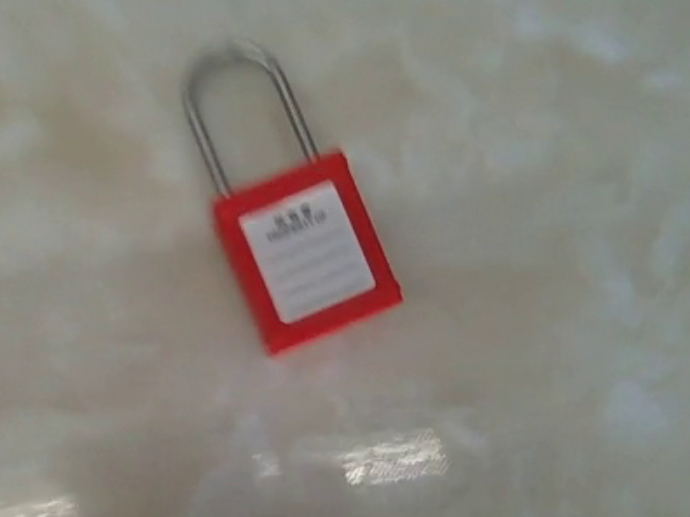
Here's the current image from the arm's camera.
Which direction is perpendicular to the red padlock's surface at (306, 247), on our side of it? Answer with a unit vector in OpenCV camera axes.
x=0.16, y=-0.20, z=-0.97

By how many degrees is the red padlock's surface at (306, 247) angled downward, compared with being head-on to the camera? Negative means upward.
-12

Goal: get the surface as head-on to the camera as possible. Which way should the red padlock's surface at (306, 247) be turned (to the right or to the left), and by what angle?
turn it 7° to the left

